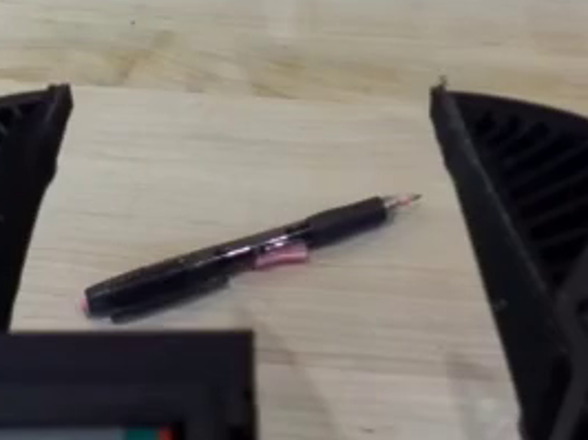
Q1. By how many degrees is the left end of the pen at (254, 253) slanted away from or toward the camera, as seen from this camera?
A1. Toward by 14°

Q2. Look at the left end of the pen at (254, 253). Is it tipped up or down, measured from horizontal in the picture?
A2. Down

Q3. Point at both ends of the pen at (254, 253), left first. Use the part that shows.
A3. (83, 311) and (419, 197)

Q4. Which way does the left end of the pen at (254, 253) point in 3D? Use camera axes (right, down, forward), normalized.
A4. [-0.91, 0.30, -0.29]

